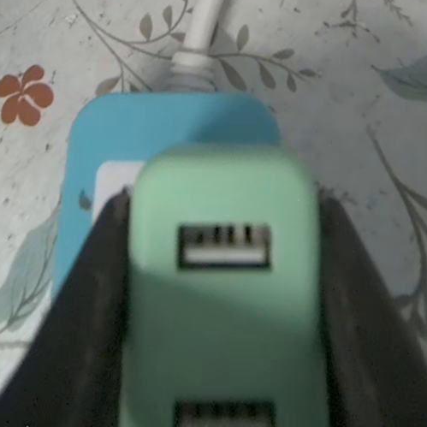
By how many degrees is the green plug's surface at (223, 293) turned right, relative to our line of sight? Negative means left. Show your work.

Normal (right, down, forward): [-0.04, 0.18, -0.98]
Result: -1

